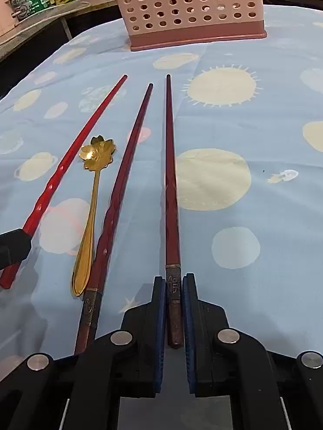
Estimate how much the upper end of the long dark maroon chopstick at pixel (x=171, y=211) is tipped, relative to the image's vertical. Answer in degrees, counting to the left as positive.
2

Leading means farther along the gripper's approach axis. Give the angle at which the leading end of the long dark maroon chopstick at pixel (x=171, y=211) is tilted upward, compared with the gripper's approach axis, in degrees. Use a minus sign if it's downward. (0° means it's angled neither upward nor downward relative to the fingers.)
40

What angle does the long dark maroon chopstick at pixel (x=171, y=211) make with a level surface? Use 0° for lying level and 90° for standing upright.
2 degrees

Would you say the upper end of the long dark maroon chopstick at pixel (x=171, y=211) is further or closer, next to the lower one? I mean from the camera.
further

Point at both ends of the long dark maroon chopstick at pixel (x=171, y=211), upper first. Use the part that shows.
(x=168, y=74) and (x=175, y=348)

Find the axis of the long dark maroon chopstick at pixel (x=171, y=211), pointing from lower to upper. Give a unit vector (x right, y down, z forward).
(0.00, -0.81, 0.59)

